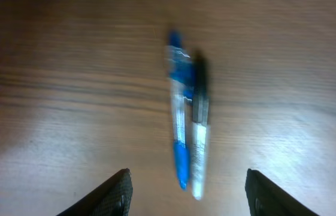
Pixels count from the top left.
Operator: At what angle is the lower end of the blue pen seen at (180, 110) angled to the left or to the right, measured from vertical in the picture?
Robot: 1 degree right.
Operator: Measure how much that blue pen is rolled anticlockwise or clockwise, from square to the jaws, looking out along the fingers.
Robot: 0 degrees.
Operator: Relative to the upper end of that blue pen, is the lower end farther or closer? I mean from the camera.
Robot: Farther.
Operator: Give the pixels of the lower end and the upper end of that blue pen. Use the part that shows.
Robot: (181, 190) and (178, 30)
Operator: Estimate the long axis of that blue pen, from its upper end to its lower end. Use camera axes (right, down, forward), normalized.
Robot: (0.04, 0.94, 0.35)
